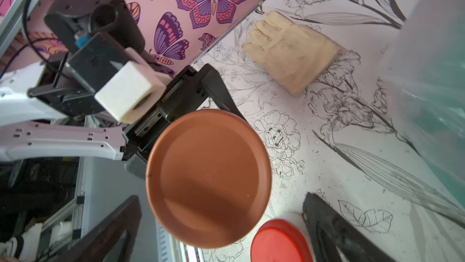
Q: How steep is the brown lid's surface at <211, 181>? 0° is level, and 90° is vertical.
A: 35 degrees.
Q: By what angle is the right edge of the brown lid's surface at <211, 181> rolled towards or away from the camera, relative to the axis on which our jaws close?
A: 1 degree towards.
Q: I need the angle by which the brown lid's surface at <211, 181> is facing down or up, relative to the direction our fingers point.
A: 30 degrees up.
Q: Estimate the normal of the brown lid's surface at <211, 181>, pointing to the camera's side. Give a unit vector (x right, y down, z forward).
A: [0.04, 0.06, -1.00]
